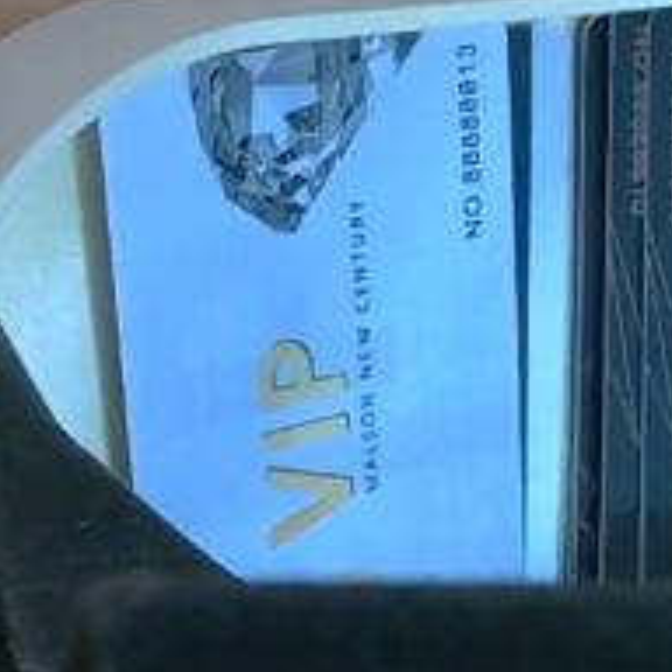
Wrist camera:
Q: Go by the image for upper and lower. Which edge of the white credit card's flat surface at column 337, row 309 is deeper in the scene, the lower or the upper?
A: The lower edge
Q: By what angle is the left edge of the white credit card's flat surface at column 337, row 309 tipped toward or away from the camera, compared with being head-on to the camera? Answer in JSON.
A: {"direction": "toward", "degrees": 30}
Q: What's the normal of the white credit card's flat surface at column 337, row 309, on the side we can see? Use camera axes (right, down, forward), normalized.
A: [0.48, 0.30, -0.82]
